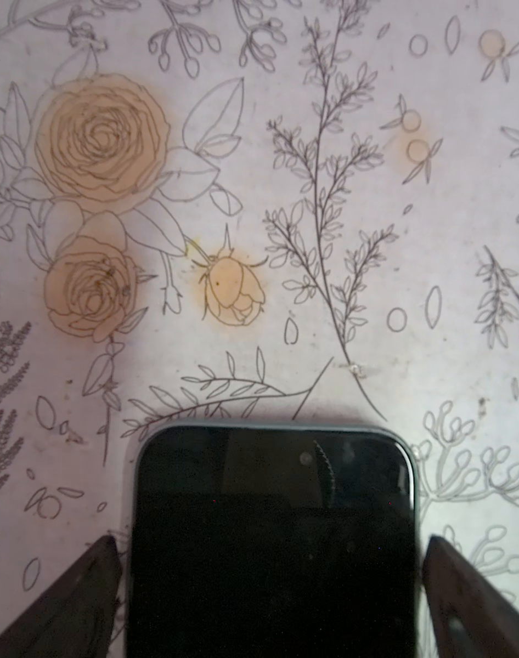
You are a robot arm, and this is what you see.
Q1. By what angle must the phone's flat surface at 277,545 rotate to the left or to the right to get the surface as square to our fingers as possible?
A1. 0°.

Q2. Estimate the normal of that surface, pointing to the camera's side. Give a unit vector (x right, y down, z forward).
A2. (-0.03, -0.08, -1.00)

